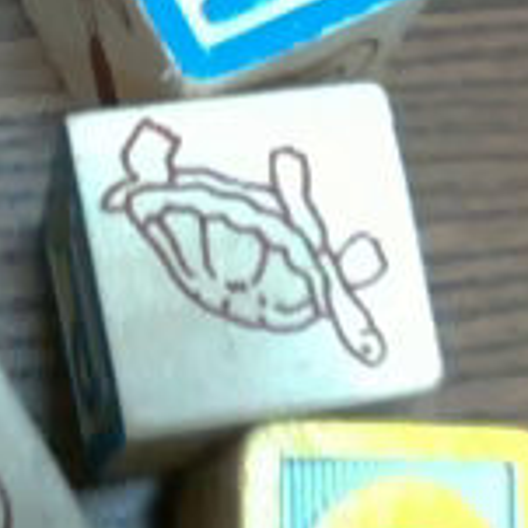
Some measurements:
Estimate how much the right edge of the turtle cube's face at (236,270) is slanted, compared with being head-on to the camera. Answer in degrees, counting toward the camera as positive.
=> -12
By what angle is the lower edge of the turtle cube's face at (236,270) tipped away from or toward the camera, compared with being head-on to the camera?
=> Toward by 19°.
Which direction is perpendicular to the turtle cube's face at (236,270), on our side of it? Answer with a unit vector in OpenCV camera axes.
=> [0.23, -0.32, -0.92]
